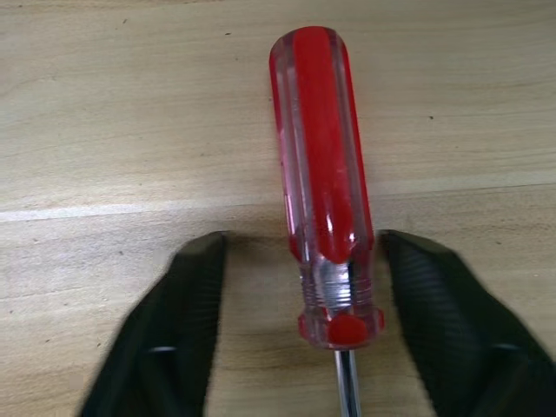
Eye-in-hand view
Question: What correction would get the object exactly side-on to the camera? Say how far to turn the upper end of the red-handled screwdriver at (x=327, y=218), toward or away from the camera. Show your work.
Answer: Ends: upper (x=301, y=28); lower (x=353, y=415)
Axis, lower to upper (right, down, forward): [-0.13, -0.99, 0.05]
Result: turn it 1° toward the camera

